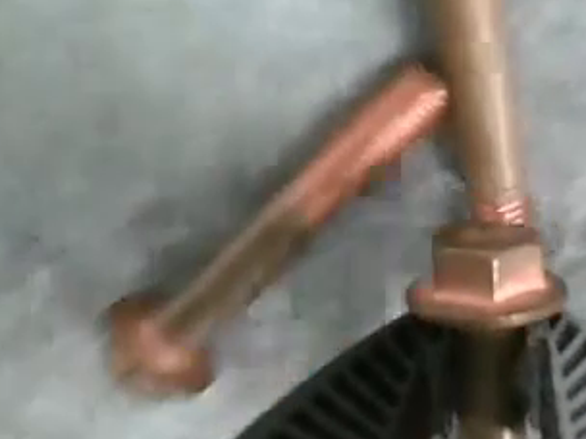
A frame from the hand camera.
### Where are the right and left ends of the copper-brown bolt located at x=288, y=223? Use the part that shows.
x=436, y=78 and x=124, y=383

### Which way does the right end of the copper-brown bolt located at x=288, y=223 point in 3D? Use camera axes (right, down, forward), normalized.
x=0.63, y=-0.64, z=-0.44

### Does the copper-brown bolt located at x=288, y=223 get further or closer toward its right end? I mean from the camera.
closer

